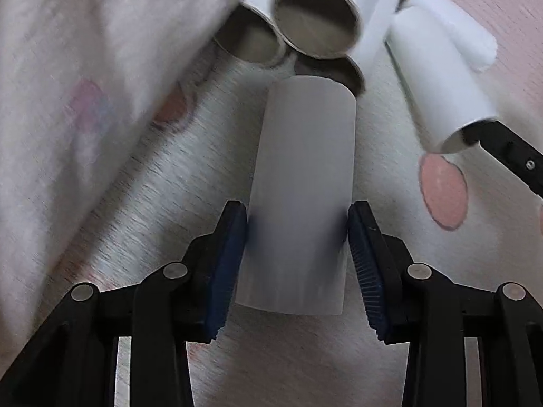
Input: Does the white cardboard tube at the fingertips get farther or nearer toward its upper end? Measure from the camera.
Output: farther
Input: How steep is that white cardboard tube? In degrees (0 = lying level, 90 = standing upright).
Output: 1°
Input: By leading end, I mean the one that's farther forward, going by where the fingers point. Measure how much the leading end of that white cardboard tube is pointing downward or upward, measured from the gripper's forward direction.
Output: upward by 49°
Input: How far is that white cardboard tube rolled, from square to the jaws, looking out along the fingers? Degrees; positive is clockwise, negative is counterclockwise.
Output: 8
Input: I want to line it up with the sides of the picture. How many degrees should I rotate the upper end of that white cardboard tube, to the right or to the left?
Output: turn it to the left by 6°
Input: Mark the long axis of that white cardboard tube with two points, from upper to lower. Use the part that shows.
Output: x=313, y=76 and x=287, y=313
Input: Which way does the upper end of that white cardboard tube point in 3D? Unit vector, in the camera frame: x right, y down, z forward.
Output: (0.13, -0.97, 0.21)
